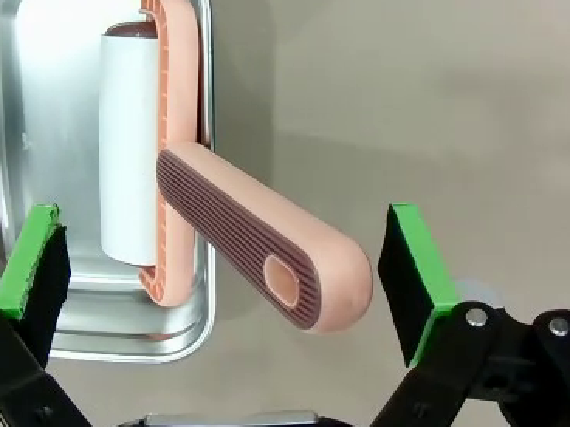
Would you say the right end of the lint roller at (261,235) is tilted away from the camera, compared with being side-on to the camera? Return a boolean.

false

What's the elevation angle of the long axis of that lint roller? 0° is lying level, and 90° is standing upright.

61 degrees

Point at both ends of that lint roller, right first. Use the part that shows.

(360,317) and (163,149)

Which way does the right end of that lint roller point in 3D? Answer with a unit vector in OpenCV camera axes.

[0.53, 0.40, -0.75]

